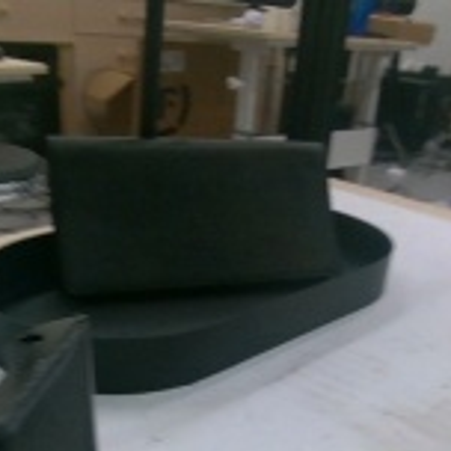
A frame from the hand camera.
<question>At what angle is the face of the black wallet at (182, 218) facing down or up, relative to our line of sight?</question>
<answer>14 degrees up</answer>
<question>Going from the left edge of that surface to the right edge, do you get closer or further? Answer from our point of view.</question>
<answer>further</answer>
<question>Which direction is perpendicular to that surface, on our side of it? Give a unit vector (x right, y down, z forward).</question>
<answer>(0.36, -0.22, -0.91)</answer>
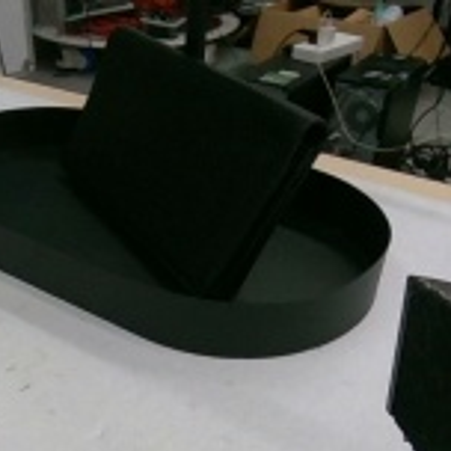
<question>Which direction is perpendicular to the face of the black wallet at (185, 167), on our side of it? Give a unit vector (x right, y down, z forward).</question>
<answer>(-0.68, -0.26, -0.69)</answer>
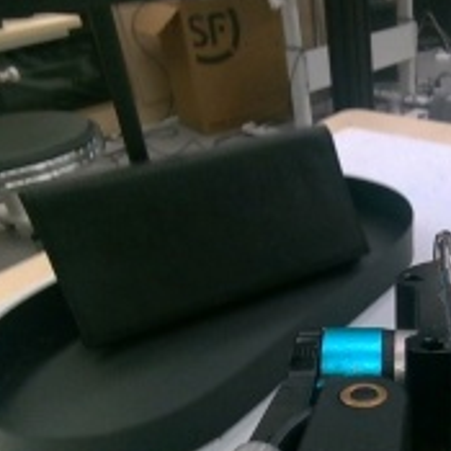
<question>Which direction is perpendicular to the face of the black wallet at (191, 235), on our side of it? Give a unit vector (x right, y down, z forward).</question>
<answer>(0.18, -0.12, -0.98)</answer>
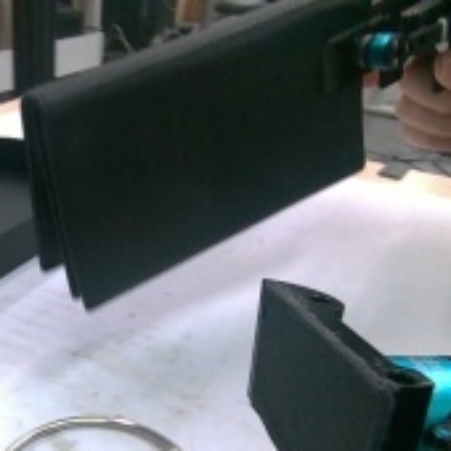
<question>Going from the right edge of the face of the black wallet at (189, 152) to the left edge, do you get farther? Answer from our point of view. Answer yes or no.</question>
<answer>no</answer>
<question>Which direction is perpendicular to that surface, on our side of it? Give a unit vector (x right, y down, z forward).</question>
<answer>(0.63, 0.19, -0.75)</answer>
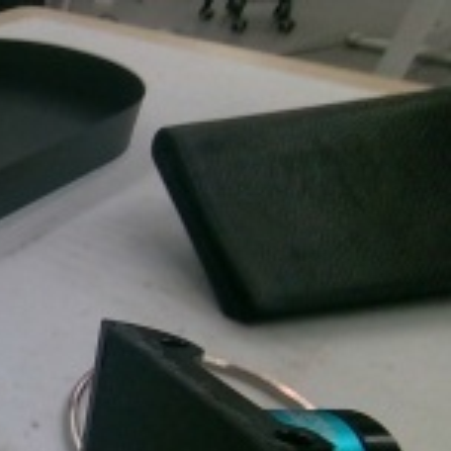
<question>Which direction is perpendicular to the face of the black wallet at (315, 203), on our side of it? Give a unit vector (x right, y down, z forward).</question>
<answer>(0.41, -0.49, -0.77)</answer>
